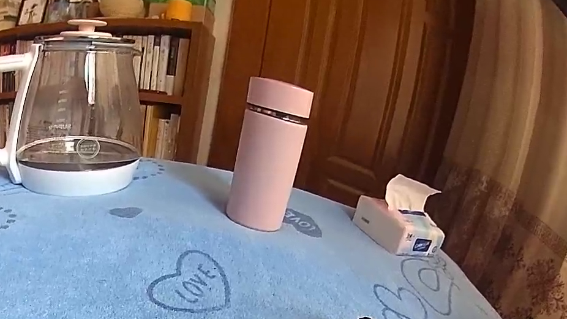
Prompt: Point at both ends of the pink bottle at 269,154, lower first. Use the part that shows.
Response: 252,228 and 283,82

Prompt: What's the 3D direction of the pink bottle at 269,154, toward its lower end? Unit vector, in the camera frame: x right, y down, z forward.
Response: x=-0.25, y=0.95, z=0.19

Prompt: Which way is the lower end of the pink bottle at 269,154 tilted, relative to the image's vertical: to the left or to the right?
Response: to the left

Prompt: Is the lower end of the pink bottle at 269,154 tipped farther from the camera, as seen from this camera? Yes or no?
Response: yes

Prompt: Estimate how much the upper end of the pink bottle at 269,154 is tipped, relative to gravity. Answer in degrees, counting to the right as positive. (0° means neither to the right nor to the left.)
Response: -2

